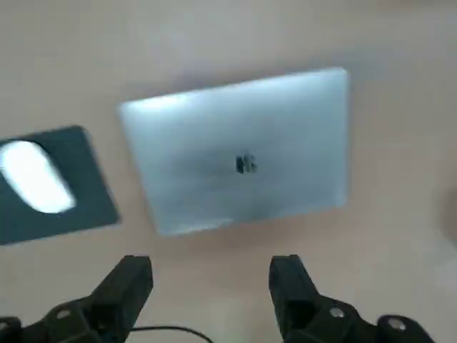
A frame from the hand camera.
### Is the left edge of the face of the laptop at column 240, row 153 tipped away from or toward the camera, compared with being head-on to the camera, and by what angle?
Toward the camera by 6 degrees

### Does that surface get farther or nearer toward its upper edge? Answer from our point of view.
Nearer

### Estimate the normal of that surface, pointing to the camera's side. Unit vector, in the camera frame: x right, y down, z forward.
[0.05, 0.39, -0.92]

